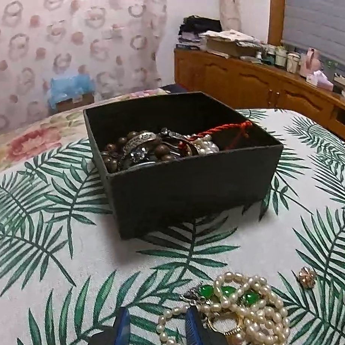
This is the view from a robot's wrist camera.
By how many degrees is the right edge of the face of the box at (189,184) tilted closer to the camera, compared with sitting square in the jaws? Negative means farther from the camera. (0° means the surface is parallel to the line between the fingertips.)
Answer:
-20
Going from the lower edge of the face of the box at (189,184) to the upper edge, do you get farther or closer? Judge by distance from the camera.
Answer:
Closer.
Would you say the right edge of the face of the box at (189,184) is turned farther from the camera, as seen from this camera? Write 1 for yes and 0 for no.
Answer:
1
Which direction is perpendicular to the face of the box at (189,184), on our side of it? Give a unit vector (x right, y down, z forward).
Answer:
(0.39, 0.56, -0.73)
